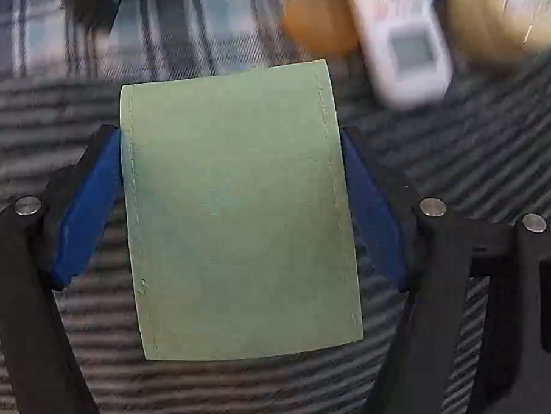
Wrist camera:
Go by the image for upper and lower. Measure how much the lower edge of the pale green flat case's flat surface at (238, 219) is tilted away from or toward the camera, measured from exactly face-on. Away by 2°.
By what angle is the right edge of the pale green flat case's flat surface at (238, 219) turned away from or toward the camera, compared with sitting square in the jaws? Toward by 4°.
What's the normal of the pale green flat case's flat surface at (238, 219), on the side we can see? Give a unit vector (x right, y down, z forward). [0.06, 0.00, -1.00]
